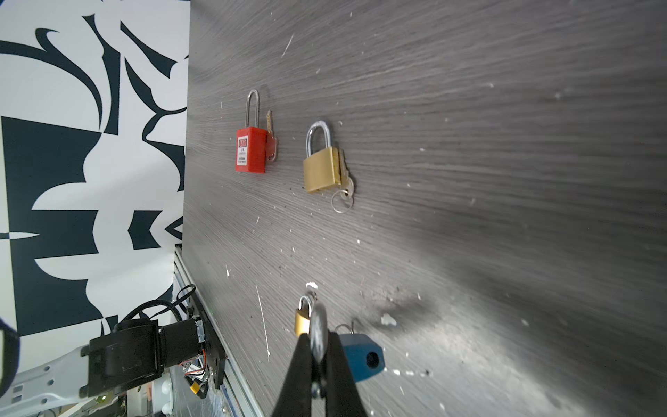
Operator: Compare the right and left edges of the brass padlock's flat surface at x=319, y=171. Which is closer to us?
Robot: Right
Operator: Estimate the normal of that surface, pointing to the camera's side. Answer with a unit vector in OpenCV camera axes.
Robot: [-0.70, 0.00, -0.71]
